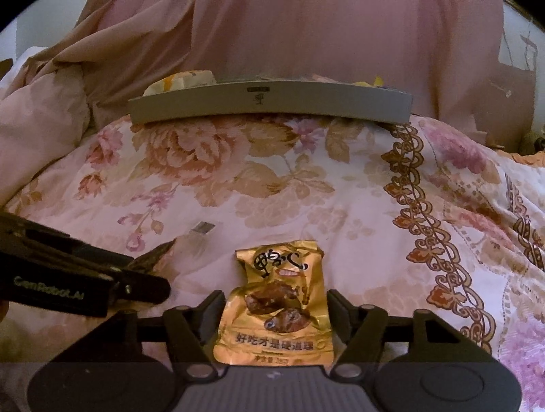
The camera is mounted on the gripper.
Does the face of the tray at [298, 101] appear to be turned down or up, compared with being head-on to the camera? down
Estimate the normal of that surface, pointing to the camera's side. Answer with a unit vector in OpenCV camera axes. [-0.18, 0.59, -0.79]
